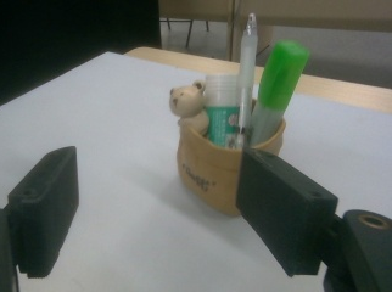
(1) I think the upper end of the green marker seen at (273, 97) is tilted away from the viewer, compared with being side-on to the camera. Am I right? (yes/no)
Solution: no
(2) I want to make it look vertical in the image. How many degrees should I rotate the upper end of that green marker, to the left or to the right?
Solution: turn it 19° left
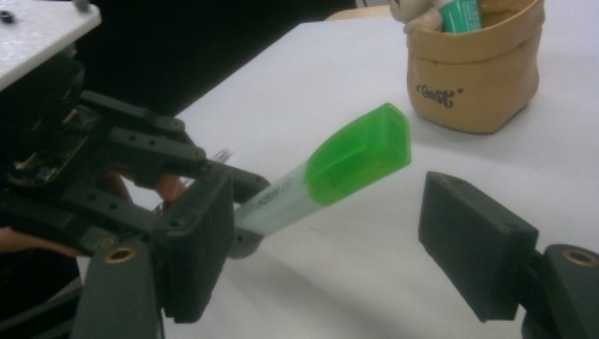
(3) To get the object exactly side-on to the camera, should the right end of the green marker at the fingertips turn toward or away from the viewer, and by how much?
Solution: turn it 47° away from the viewer
